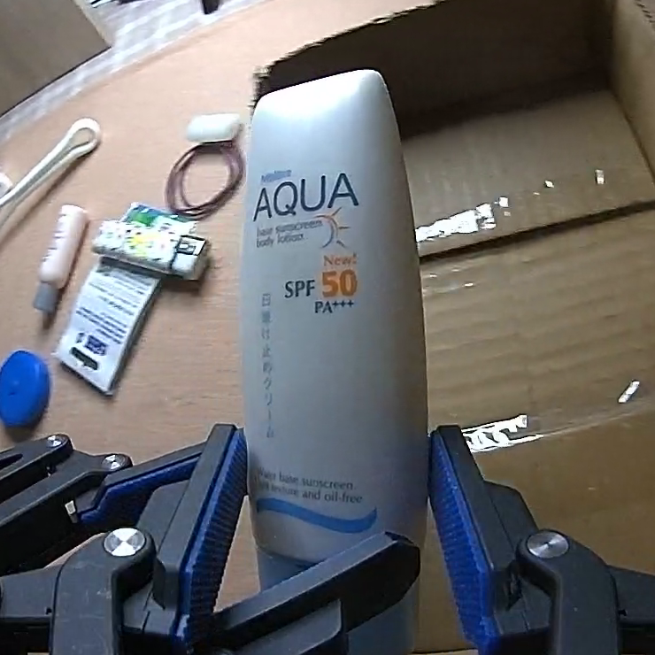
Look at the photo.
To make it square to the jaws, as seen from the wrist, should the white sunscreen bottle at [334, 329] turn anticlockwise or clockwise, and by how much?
turn it 3° clockwise

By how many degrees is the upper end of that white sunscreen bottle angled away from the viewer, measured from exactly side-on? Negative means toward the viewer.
4

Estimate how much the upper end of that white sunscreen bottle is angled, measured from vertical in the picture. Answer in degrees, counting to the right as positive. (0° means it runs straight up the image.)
-3

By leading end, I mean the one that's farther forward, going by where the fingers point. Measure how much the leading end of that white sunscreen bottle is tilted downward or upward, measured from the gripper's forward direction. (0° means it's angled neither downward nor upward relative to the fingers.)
68° upward

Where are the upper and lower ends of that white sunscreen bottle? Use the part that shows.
[322, 71] and [347, 587]

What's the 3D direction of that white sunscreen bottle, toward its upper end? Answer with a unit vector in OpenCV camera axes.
[-0.05, -1.00, 0.07]

